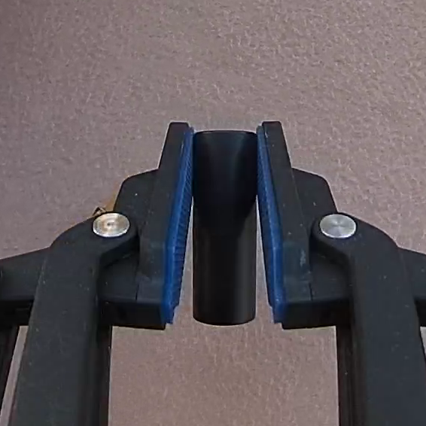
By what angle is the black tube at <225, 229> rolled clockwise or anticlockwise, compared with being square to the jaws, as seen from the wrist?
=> 0°
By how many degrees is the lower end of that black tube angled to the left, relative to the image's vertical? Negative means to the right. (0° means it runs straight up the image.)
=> 0
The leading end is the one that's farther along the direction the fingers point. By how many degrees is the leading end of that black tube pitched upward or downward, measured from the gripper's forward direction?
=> 59° up
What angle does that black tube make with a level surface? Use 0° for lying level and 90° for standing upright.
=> 12°
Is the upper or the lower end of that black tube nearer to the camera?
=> upper
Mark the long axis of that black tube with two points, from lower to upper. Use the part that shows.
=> <226, 325> and <225, 131>
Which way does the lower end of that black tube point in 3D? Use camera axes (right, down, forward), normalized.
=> (0.00, 0.99, 0.14)
